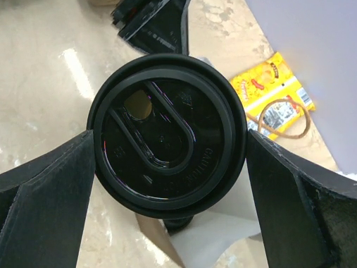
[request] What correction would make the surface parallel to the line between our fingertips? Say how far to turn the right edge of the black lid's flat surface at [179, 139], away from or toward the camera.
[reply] turn it 6° away from the camera
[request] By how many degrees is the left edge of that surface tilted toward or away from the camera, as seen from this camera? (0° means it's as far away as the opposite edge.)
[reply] 6° away from the camera
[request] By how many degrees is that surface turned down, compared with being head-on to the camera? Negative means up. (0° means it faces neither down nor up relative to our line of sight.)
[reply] 10
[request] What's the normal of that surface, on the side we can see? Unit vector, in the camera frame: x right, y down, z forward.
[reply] (-0.10, 0.16, -0.98)
